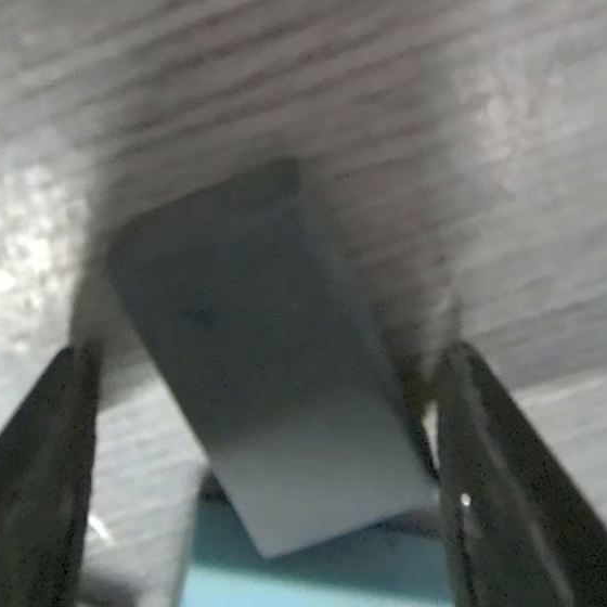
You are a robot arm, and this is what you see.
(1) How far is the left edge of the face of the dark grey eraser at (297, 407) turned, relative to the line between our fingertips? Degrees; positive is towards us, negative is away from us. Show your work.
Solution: Normal (right, down, forward): x=0.01, y=0.63, z=-0.78
Line between the fingertips: x=1.00, y=0.00, z=0.02
Result: 0
